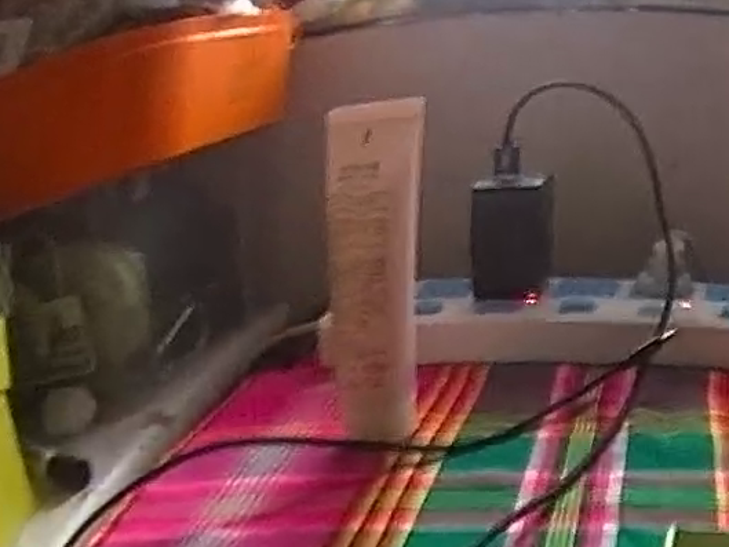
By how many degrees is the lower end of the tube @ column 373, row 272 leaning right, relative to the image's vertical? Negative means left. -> -2
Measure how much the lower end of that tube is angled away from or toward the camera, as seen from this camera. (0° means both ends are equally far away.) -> 10° away.
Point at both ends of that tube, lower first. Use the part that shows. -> column 374, row 445 and column 385, row 100
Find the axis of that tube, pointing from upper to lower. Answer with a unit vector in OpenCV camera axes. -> x=0.04, y=0.99, z=0.16
